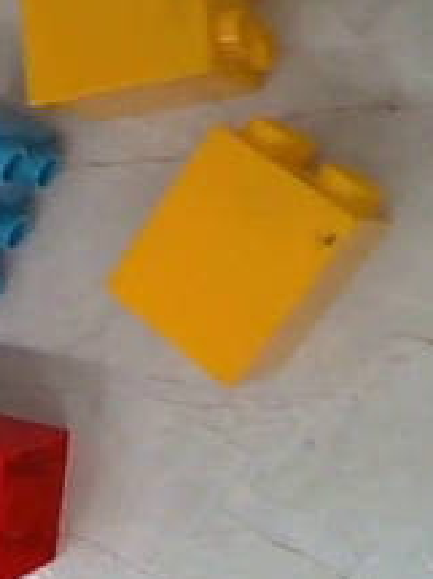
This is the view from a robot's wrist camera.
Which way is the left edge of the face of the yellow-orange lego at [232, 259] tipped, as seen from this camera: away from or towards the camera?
away from the camera
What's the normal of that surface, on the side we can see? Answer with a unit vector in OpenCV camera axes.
[-0.32, 0.04, -0.95]
